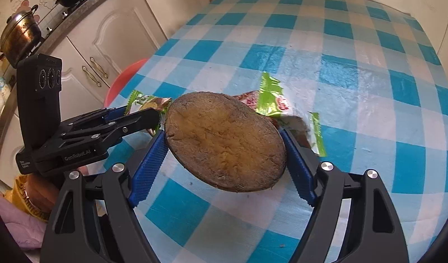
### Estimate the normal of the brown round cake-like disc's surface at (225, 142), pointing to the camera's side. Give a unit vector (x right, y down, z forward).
(-0.04, -0.32, -0.94)

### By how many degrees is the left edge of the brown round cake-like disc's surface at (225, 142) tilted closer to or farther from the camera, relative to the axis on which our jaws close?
farther from the camera by 2°

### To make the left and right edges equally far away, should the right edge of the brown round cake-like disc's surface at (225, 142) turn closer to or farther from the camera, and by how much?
turn it farther from the camera by 2°

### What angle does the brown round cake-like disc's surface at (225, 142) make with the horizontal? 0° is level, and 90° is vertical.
16°

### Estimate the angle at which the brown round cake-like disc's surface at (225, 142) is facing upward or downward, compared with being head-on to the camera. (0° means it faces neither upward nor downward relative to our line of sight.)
upward by 15°

